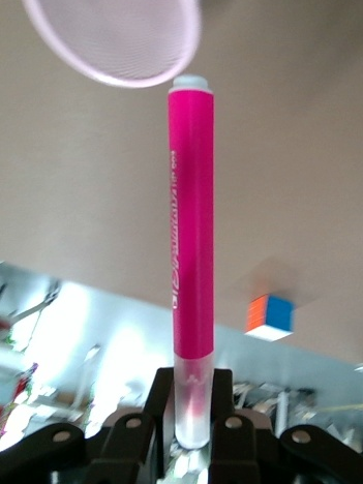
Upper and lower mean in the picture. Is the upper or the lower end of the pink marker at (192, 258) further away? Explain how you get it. Ends: upper (191, 75); lower (194, 449)
Axis, lower to upper (right, down, forward): (-0.02, -0.95, -0.30)
Result: The lower end
